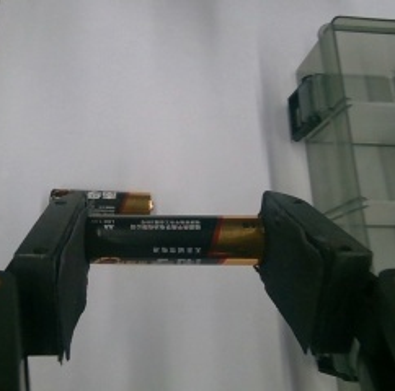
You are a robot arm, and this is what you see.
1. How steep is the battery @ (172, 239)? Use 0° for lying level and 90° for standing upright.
3°
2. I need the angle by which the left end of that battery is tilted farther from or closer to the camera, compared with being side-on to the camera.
Closer by 5°
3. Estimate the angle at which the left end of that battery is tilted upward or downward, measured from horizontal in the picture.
Up by 1°
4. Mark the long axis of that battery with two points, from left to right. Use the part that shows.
(85, 238) and (263, 239)
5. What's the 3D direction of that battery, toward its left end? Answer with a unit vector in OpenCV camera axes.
x=-0.99, y=-0.01, z=-0.16
